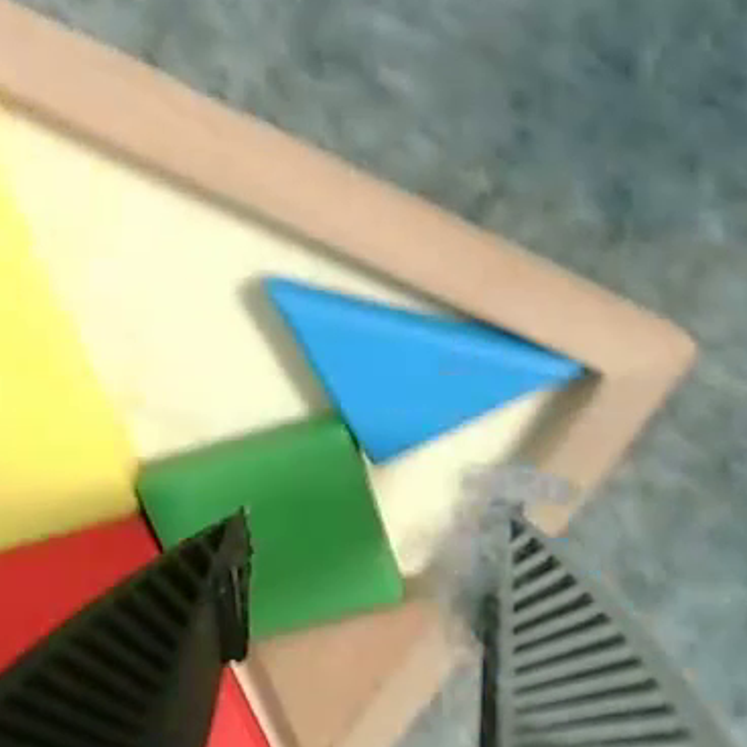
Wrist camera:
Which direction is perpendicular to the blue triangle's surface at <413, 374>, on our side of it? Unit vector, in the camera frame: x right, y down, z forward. [0.05, 0.43, -0.90]
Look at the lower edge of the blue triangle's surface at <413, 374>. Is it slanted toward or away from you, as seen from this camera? Away from me.
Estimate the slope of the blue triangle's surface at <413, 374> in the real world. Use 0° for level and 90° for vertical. 1 degree.
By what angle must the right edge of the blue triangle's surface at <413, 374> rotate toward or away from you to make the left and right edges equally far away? Turn it 6 degrees toward me.
